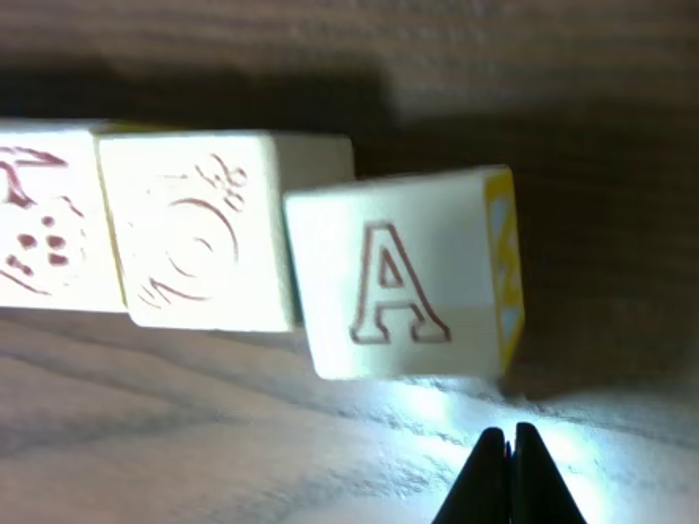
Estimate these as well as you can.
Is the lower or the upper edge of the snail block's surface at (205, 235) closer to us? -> Upper.
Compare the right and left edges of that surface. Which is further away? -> Left.
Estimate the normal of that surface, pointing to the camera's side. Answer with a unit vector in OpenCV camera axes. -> [-0.42, 0.20, -0.88]
